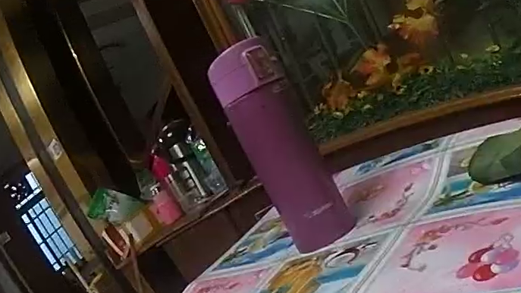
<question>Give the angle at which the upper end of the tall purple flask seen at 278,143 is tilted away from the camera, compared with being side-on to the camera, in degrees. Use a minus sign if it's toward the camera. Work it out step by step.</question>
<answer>Ends: upper 227,47; lower 331,242
Axis, lower to upper (right, down, forward): [-0.49, -0.87, -0.07]
Result: -5</answer>
